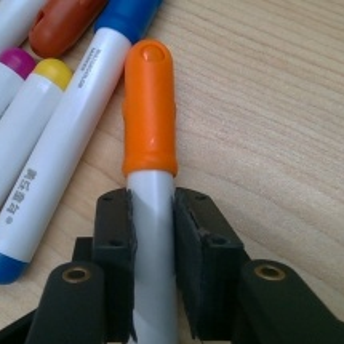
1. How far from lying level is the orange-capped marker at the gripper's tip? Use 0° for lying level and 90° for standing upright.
4°
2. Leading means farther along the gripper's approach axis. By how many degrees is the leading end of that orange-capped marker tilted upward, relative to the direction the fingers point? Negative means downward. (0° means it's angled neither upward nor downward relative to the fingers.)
62
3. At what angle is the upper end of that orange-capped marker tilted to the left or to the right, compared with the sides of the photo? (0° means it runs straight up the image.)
1° left
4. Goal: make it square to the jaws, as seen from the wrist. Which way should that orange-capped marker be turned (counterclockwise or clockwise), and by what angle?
0°
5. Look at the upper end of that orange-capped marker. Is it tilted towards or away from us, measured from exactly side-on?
away
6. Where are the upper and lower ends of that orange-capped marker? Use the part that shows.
(x=147, y=40) and (x=150, y=175)
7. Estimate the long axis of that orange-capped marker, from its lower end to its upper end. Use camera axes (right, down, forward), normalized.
x=-0.03, y=-0.97, z=0.23
